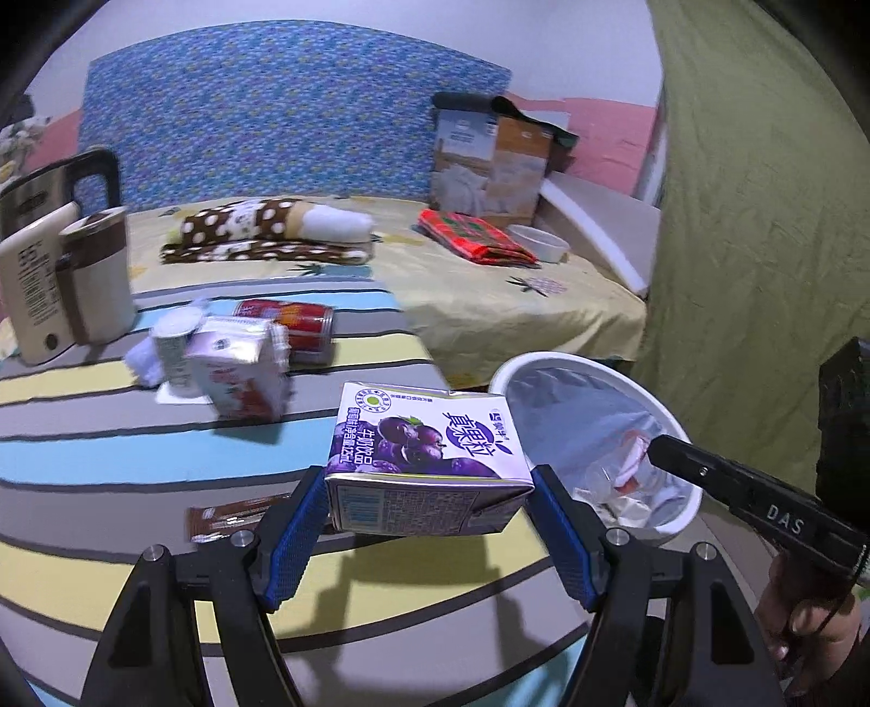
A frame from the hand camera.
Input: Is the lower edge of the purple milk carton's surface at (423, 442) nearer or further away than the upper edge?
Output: Nearer
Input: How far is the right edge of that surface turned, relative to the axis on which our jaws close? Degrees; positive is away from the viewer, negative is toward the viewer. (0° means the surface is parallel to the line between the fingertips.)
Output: 7
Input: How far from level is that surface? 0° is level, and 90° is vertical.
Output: 3 degrees
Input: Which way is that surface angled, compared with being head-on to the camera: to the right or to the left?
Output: To the right
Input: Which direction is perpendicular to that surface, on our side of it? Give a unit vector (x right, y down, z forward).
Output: [0.15, -0.82, -0.55]
